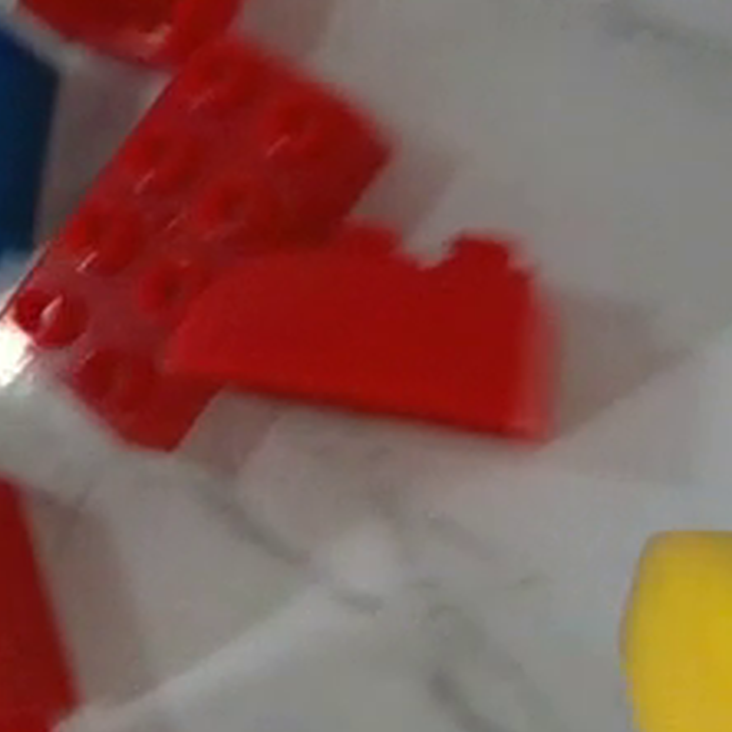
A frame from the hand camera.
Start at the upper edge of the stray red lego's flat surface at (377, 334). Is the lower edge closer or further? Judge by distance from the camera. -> Closer
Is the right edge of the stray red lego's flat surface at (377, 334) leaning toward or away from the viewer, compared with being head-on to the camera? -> Toward the viewer
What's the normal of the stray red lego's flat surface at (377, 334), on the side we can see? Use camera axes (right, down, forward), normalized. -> (-0.21, -0.13, -0.97)
